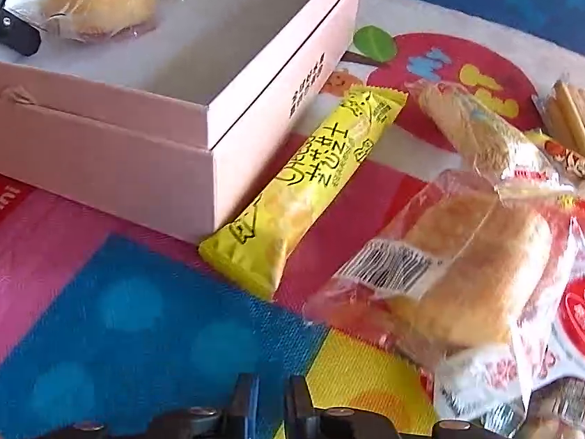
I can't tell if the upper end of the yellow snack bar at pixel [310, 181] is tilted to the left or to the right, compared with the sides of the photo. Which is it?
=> to the right
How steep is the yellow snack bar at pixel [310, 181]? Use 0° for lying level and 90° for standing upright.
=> 3 degrees
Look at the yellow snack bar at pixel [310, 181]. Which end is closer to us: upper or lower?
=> the lower end
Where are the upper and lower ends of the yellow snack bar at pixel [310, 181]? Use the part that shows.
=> [391, 82] and [230, 281]
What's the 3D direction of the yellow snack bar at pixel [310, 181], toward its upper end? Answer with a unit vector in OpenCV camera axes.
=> x=0.51, y=-0.65, z=0.57
